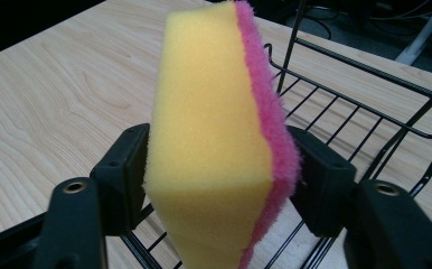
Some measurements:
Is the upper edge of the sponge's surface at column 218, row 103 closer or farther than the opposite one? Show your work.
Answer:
Normal (right, down, forward): [-0.10, -0.59, -0.80]
Result: Farther.
